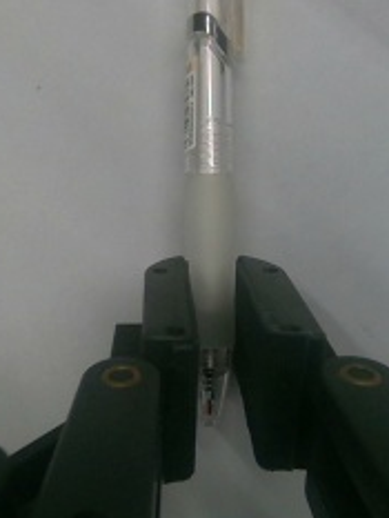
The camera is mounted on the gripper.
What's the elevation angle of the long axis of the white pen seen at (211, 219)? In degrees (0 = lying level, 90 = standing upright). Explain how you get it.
Ends: lower (215, 423); upper (206, 0)
Axis, upper to lower (right, down, forward): (0.01, 0.97, -0.26)
Up: (0.06, -0.23, -0.97)
Result: 2°.
